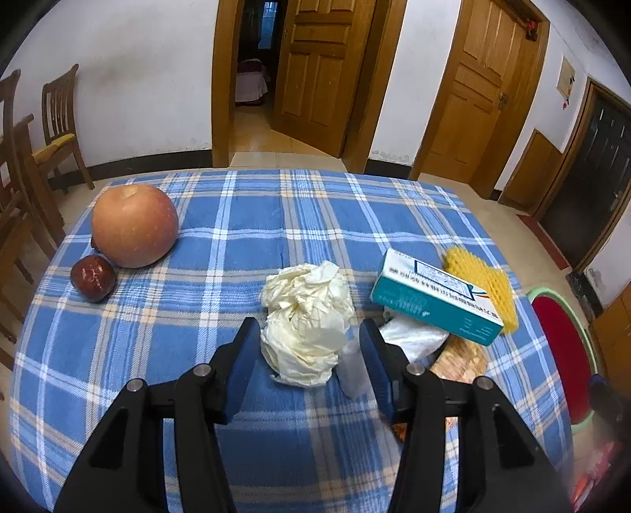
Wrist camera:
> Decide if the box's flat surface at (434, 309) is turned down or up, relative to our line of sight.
down
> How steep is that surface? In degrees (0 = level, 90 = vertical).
68 degrees
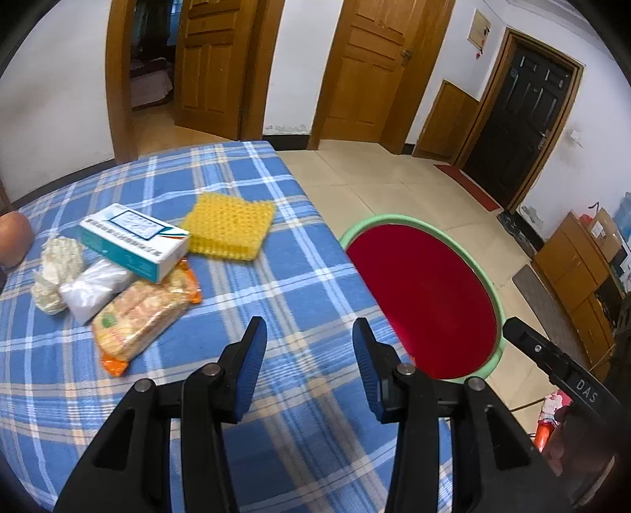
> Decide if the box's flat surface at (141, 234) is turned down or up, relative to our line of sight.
up
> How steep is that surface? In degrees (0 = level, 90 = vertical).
22 degrees
